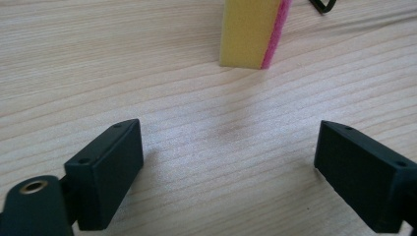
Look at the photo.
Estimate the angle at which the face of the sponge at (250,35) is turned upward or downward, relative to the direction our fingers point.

44° down.

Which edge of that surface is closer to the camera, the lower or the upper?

Upper.

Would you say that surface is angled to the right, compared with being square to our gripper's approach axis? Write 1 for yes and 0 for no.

0

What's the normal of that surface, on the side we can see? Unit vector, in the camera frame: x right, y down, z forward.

[-0.14, 0.87, -0.48]

